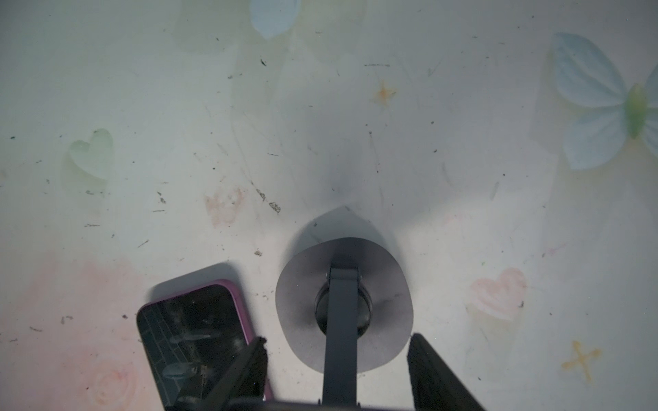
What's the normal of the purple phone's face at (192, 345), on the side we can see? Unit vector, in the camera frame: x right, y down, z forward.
[-0.07, 0.02, -1.00]

